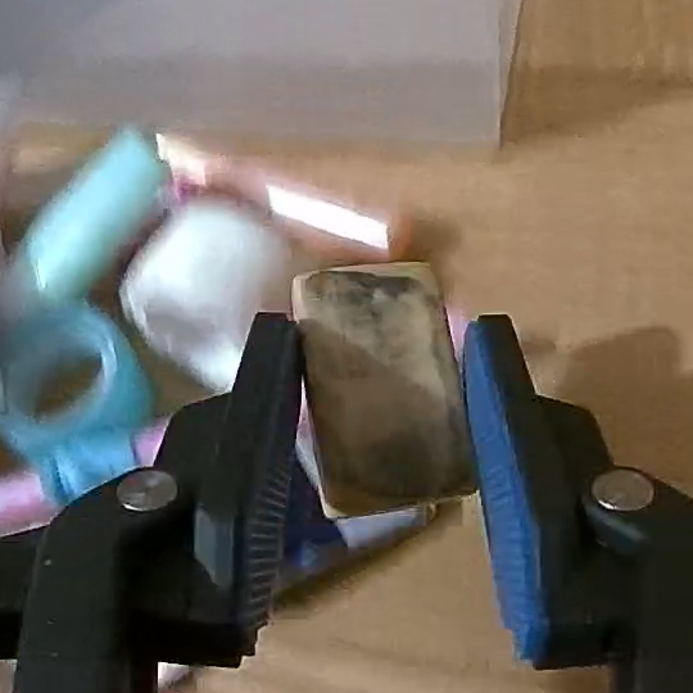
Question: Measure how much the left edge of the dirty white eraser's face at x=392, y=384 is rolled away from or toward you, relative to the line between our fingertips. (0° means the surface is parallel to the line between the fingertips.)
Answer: Toward by 3°

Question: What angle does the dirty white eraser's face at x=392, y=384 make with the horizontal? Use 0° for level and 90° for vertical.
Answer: 23°

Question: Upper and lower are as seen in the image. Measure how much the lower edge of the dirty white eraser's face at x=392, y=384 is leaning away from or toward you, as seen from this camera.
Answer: Toward by 13°

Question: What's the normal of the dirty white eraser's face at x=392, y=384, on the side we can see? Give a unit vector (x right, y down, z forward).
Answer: (0.03, -0.26, -0.96)

